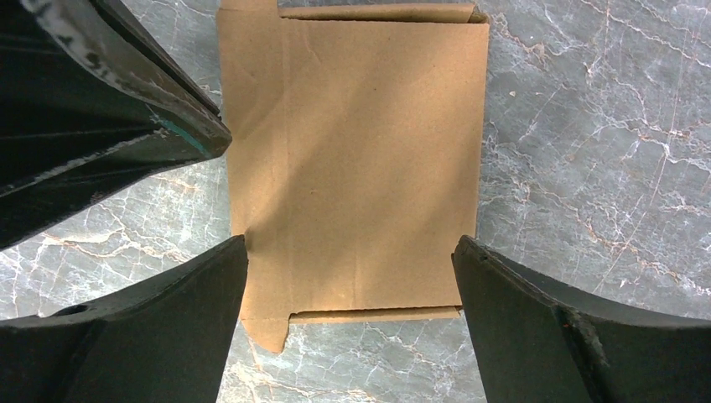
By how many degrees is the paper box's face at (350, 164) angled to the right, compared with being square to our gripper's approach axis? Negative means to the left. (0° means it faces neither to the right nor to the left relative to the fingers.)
5

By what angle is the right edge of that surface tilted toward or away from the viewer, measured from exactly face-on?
3° away from the viewer

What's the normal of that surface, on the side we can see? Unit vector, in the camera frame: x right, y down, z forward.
(0.07, 0.19, -0.98)

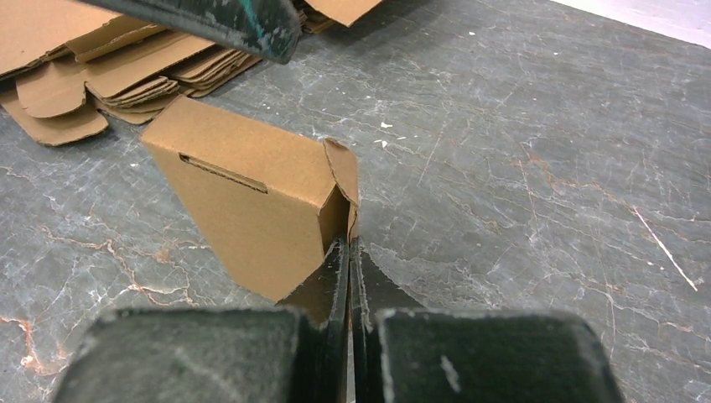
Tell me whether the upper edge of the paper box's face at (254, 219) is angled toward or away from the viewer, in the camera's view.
Toward the viewer

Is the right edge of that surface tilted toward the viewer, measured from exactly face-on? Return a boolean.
True

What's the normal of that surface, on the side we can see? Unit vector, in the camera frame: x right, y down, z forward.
(-0.42, 0.72, -0.55)

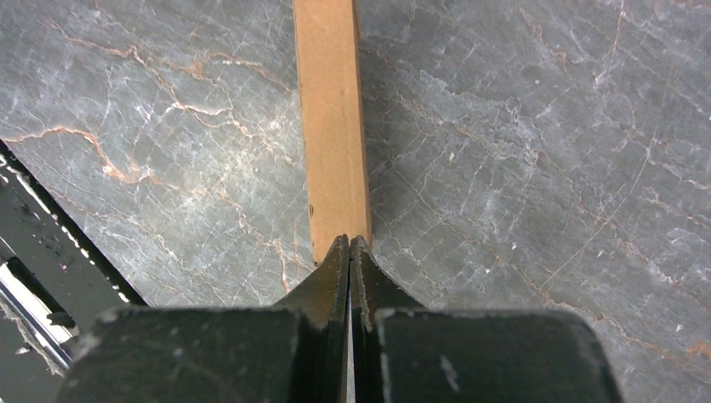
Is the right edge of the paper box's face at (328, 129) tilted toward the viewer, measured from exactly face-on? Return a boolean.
True

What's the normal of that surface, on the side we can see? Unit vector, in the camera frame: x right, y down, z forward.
(-0.17, 0.04, -0.98)

